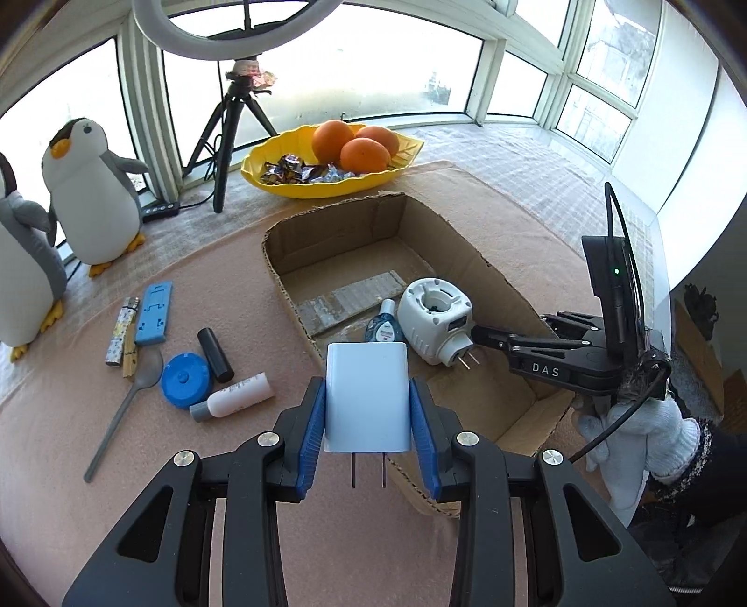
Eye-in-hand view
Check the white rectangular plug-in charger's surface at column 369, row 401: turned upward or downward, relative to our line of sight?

up

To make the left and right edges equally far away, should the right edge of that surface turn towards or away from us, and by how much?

turn it 2° away from us

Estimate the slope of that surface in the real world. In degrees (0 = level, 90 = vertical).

12°

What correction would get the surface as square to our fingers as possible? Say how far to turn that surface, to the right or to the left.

turn it 4° right

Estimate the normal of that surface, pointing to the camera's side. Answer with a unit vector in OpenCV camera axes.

x=-0.02, y=-0.48, z=-0.88

